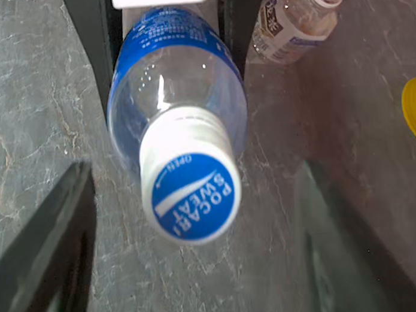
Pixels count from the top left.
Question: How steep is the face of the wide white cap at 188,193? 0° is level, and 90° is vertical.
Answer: 40°.

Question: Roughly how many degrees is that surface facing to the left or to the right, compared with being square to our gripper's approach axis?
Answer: 1° to the right.

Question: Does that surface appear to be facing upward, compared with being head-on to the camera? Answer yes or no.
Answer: No.

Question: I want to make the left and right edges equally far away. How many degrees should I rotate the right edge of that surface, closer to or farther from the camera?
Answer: Turn it 1° closer to the camera.

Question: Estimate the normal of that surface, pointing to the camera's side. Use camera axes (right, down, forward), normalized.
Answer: (0.05, 0.51, -0.86)

